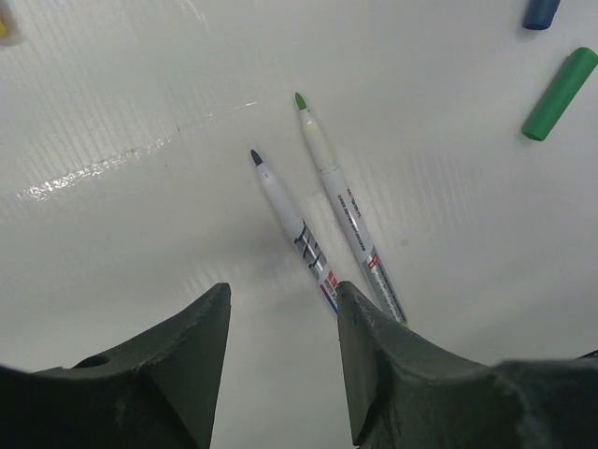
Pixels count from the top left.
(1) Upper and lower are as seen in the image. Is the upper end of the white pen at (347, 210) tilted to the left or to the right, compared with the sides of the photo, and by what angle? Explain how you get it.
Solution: Ends: upper (295, 94); lower (399, 326)
Result: left by 24 degrees
